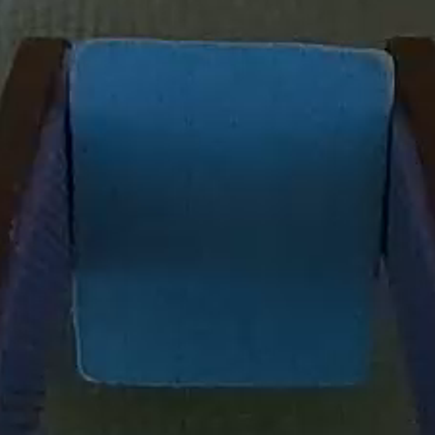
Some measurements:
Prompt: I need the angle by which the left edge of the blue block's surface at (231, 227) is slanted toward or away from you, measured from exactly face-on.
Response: away from me by 1°

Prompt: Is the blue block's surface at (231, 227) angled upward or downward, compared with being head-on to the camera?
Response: downward

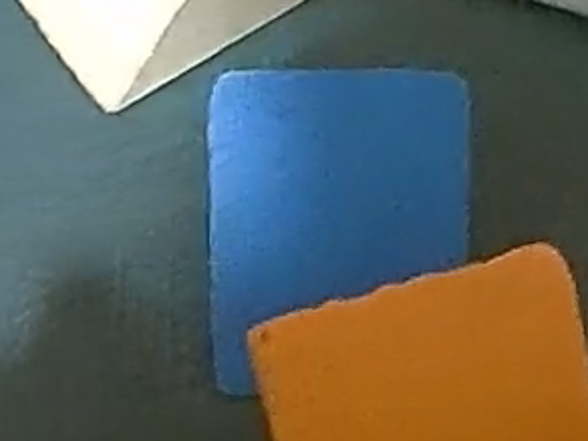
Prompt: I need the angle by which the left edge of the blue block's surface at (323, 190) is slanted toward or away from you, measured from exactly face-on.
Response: away from me by 1°

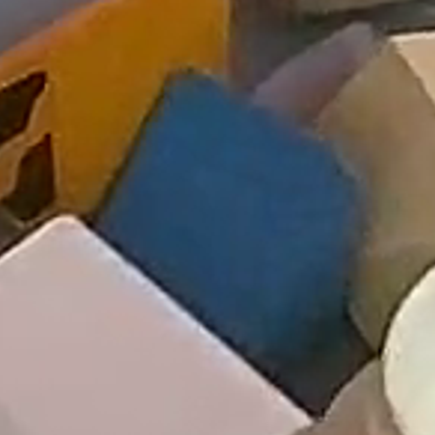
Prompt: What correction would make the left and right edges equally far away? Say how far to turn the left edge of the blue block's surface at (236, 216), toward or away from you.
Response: turn it toward me by 18°

